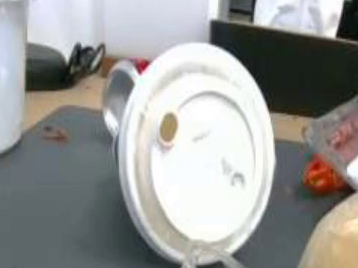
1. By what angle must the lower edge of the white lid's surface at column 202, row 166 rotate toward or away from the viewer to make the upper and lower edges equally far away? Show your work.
Normal (right, down, forward): (0.31, -0.11, -0.94)
Result: Turn it 4 deg away from the viewer
